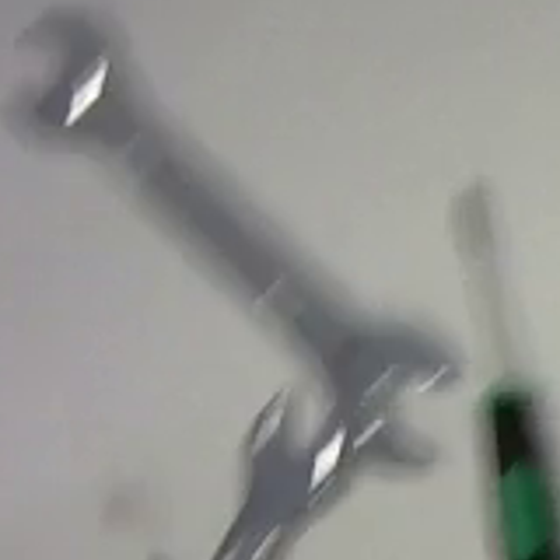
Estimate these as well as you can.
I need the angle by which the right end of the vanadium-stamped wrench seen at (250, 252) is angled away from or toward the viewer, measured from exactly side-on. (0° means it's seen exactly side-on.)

Toward the viewer by 41°

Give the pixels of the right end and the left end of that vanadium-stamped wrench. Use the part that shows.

(450, 441) and (17, 32)

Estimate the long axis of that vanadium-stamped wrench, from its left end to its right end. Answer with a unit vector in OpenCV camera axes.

x=0.53, y=0.57, z=-0.63

